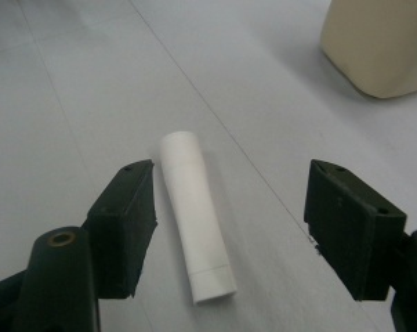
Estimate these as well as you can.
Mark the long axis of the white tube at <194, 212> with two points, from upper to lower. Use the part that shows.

<172, 133> and <218, 297>

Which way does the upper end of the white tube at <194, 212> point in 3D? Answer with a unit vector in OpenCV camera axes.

x=-0.27, y=-0.83, z=0.49

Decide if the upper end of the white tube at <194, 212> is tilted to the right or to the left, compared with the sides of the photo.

left

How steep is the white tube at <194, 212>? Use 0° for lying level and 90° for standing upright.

1 degree

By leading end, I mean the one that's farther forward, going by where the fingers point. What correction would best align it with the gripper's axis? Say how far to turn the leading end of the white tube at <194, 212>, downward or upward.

turn it 41 degrees down

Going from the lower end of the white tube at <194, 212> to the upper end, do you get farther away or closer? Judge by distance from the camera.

farther away

